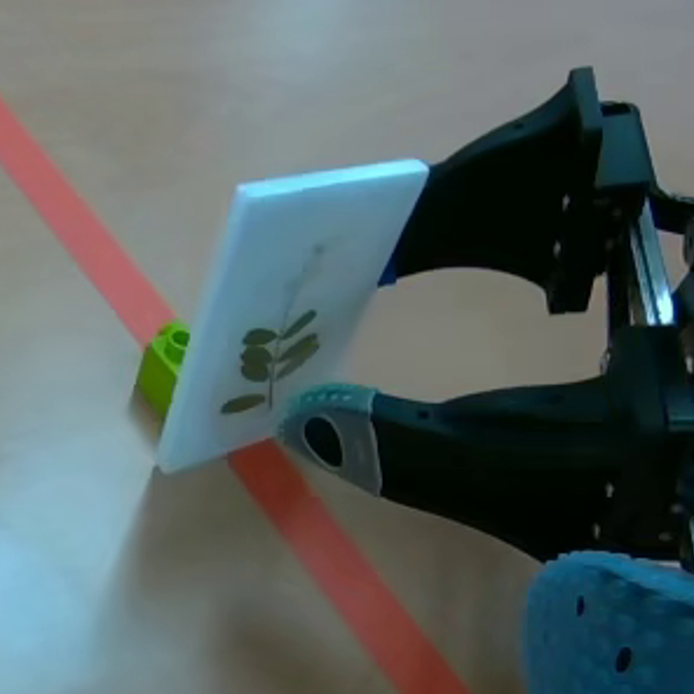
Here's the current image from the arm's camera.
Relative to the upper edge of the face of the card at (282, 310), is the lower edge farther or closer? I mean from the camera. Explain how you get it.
Normal (right, down, forward): x=0.55, y=0.65, z=-0.52
Result: Farther
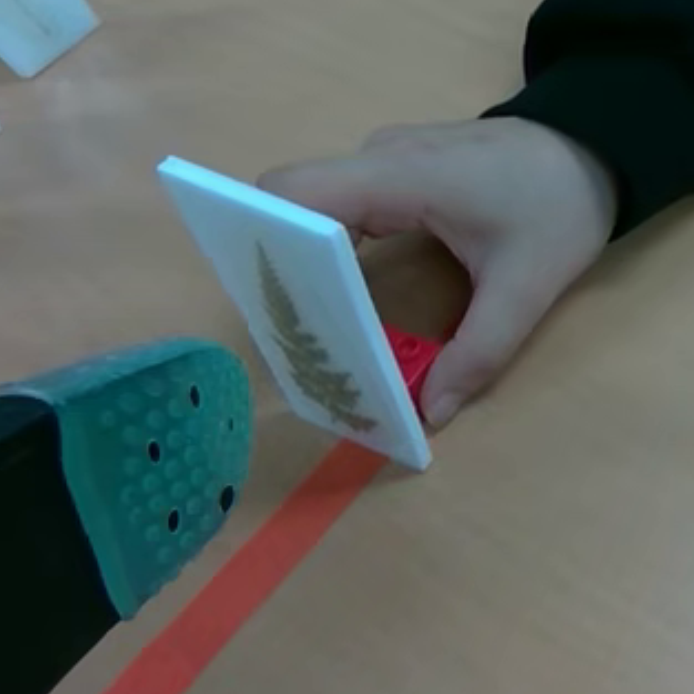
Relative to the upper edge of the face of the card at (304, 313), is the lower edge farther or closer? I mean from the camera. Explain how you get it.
Normal (right, down, forward): x=-0.60, y=0.70, z=-0.38
Result: Farther
